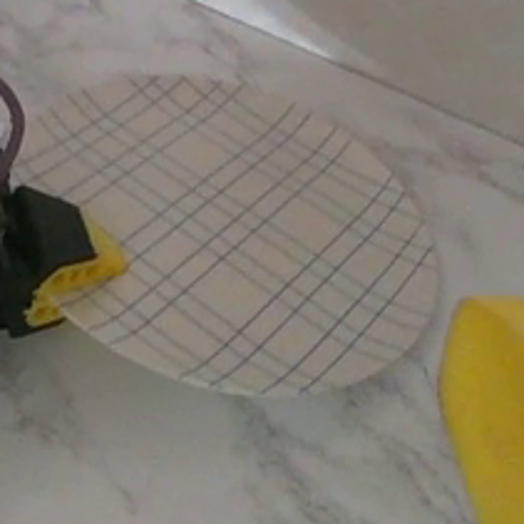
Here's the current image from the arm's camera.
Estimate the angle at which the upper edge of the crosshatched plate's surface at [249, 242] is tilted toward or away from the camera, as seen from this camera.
42° away from the camera

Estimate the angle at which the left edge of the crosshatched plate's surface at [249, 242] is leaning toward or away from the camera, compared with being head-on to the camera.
3° toward the camera

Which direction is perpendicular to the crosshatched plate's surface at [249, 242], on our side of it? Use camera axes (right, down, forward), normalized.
x=0.05, y=-0.66, z=-0.75

